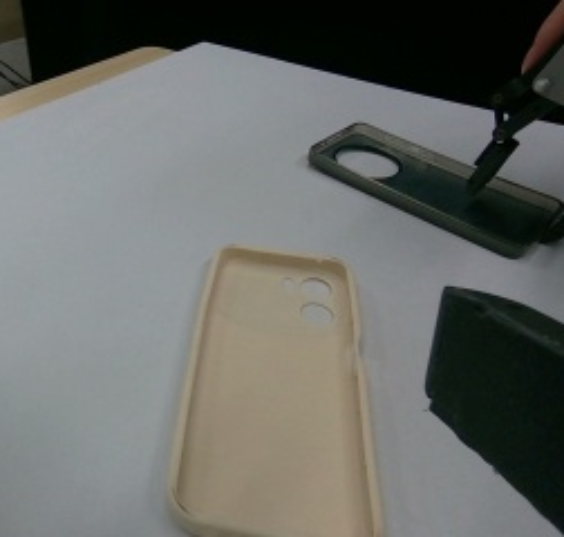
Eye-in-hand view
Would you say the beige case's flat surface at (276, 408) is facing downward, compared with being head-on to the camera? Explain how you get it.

Normal (right, down, forward): [0.18, -0.76, -0.62]
Result: no

